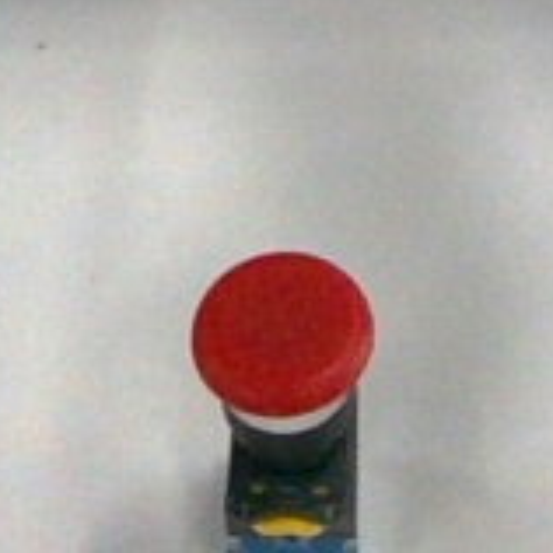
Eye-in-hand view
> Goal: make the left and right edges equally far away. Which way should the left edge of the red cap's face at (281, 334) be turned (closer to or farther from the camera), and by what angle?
turn it closer to the camera by 2°
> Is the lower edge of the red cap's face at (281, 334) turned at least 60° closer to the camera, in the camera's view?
nope
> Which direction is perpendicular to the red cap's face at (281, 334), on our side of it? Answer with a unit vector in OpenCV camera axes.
(-0.03, -0.63, -0.78)
